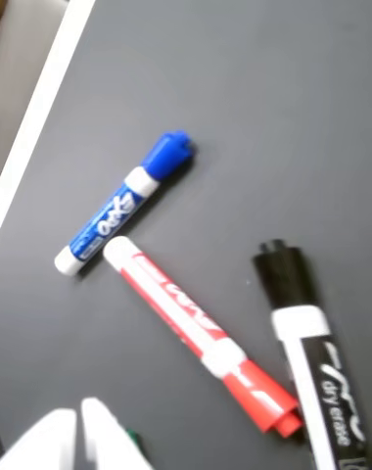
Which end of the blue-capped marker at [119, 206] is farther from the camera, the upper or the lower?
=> The lower end.
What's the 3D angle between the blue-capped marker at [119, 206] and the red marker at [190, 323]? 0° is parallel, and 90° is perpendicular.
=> 73°.
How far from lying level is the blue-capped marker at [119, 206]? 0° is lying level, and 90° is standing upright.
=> 1°.
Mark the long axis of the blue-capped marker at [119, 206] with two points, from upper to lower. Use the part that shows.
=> [186, 134] and [60, 271]
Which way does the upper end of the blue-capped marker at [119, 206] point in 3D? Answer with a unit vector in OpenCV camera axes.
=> x=0.69, y=-0.64, z=-0.34
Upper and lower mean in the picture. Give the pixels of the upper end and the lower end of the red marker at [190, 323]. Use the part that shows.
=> [110, 241] and [293, 431]
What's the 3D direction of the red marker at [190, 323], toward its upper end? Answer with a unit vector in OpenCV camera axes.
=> x=-0.65, y=-0.53, z=0.54
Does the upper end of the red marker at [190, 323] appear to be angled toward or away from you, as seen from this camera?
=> Away from me.
